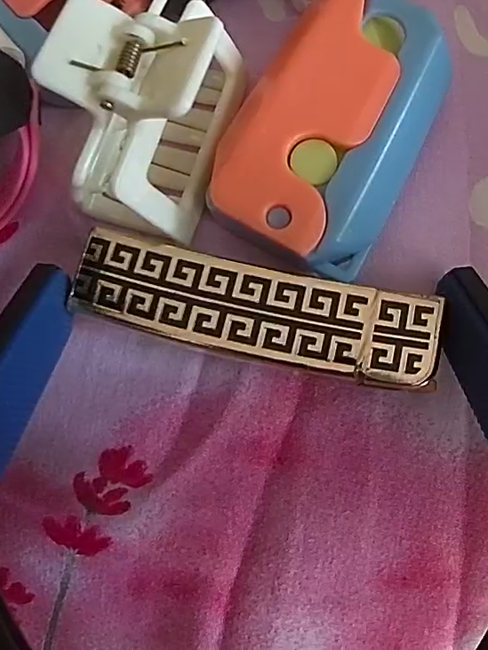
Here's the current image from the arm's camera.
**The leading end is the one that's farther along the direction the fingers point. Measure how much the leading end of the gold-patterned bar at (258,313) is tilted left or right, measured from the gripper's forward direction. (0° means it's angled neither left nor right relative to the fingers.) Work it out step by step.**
Ends: left (78,266); right (440,347)
Axis, right to left (right, down, forward): (-0.96, -0.23, 0.17)
Fingers: (0.01, -0.59, 0.81)
Result: left by 74 degrees

